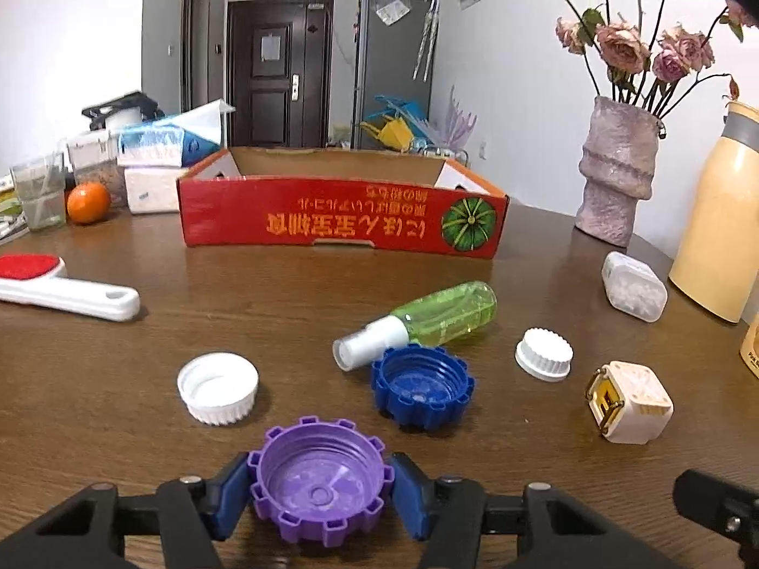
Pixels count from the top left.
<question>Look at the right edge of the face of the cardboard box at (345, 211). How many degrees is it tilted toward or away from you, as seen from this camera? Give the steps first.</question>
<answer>Normal (right, down, forward): [0.12, 0.48, -0.87]
Result: 3 degrees away from me</answer>
